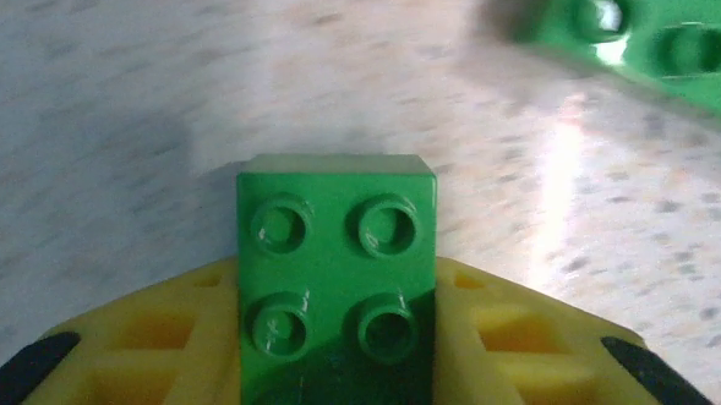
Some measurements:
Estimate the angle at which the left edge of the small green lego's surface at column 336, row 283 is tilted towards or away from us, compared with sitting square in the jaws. 2 degrees towards
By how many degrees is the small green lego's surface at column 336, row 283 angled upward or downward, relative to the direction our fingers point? 28 degrees up
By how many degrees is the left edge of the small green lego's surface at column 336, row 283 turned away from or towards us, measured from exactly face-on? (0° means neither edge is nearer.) 2 degrees towards
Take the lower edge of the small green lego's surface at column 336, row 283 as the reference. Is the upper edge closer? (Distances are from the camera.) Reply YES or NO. YES
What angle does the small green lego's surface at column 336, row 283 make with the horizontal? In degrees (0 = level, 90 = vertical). 9 degrees
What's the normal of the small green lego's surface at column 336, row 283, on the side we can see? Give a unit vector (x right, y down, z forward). (0.08, 0.17, -0.98)
